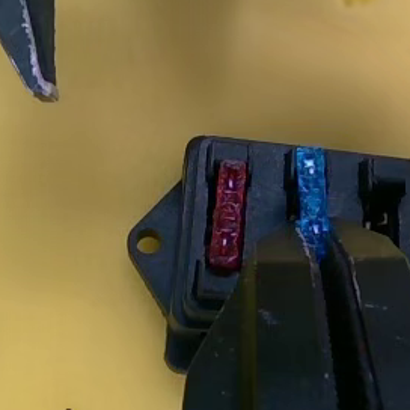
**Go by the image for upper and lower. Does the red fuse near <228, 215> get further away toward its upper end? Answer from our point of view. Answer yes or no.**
Yes

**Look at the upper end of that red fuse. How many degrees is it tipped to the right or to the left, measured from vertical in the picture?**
Right by 6 degrees

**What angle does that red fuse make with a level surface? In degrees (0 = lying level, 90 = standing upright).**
1 degree

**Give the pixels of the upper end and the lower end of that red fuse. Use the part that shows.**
<234, 160> and <222, 271>

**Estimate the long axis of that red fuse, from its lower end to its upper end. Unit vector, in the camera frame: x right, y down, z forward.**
(0.11, -0.95, 0.29)

